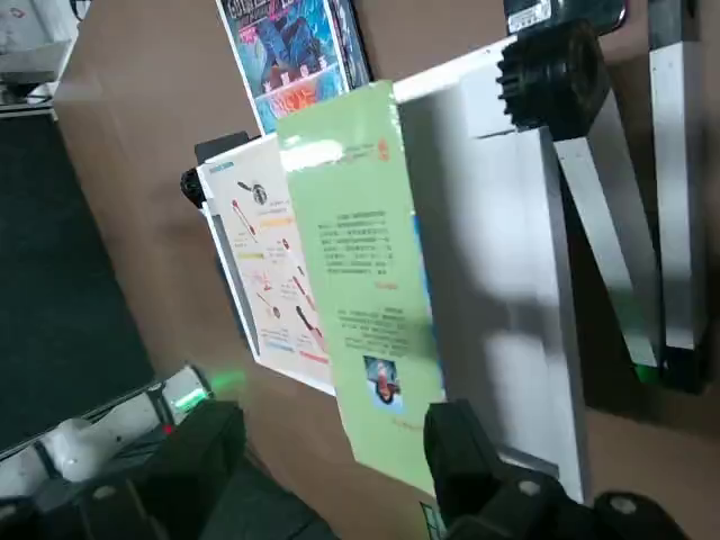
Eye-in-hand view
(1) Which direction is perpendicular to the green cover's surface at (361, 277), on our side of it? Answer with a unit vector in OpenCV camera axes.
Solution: [-0.65, 0.31, -0.70]
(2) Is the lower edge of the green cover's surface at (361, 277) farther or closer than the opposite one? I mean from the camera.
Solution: farther
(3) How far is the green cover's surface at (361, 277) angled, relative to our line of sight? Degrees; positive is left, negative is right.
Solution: 43
